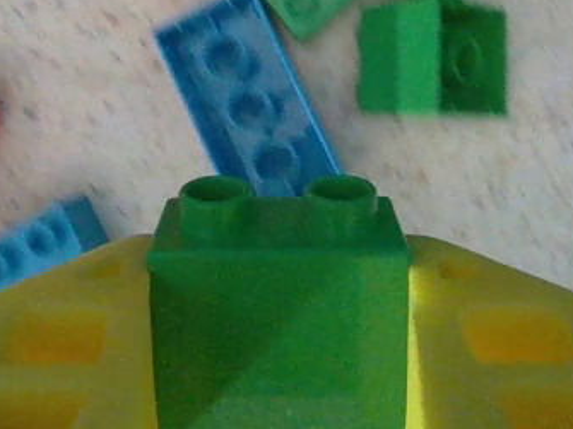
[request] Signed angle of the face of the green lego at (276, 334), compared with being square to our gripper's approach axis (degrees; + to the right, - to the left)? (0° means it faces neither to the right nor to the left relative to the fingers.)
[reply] -1
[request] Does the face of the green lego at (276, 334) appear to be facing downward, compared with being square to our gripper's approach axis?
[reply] No.
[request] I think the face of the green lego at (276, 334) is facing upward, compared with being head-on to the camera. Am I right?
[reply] No.
